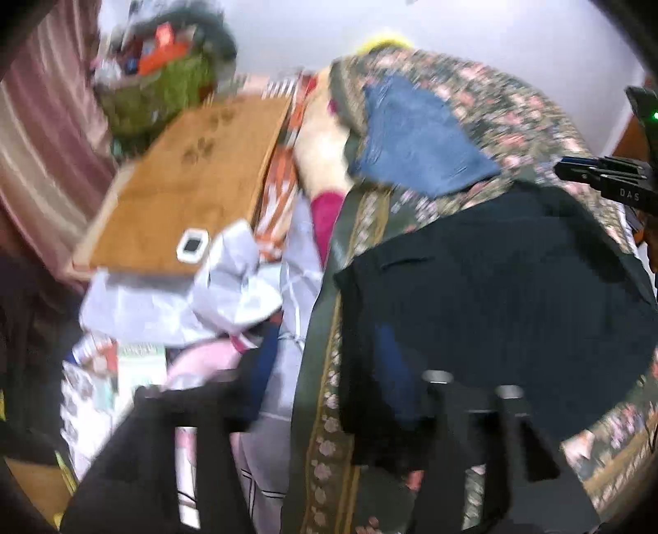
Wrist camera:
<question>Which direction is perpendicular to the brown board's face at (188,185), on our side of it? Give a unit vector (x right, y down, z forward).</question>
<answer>[-0.01, -0.47, -0.88]</answer>
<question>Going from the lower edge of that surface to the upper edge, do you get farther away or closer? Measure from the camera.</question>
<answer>Farther away</answer>
